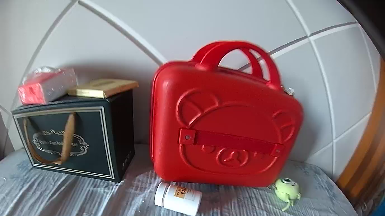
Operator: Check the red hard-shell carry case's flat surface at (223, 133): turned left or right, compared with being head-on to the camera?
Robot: right
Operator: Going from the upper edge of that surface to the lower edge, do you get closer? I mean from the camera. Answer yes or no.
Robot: no
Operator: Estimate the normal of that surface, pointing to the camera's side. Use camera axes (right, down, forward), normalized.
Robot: (0.13, 0.29, -0.95)
